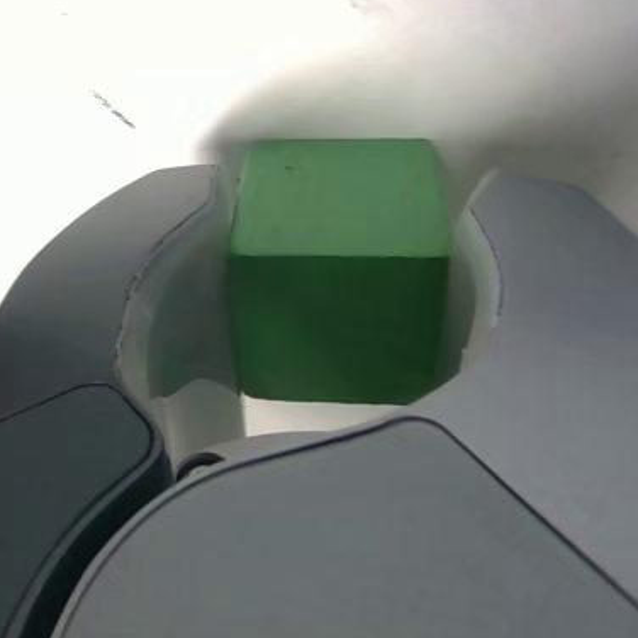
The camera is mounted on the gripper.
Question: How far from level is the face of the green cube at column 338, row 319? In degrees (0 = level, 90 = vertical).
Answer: 10 degrees.

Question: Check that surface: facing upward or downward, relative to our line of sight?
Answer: Down.

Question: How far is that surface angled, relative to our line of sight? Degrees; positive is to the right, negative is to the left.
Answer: -1

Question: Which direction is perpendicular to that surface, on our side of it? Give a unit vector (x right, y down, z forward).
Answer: [-0.04, 0.57, -0.82]

